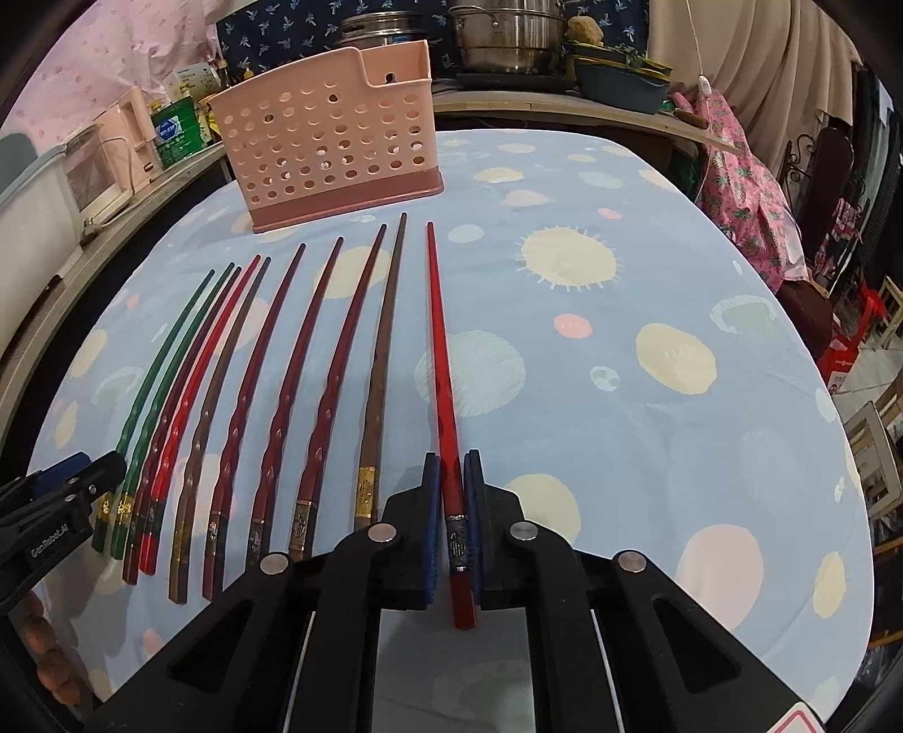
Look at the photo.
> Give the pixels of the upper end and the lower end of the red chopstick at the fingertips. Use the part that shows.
<429, 221> and <466, 629>
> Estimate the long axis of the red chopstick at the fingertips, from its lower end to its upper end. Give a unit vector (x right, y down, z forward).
x=-0.08, y=-0.76, z=0.64
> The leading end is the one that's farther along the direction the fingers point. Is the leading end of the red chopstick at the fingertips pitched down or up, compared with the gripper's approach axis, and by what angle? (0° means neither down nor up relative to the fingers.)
37 degrees up
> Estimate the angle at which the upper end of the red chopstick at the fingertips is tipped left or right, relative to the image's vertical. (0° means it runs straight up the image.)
5 degrees left
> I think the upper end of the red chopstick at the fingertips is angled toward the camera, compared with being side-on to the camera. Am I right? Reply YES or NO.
NO
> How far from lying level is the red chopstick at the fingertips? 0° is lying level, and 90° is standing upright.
1 degree
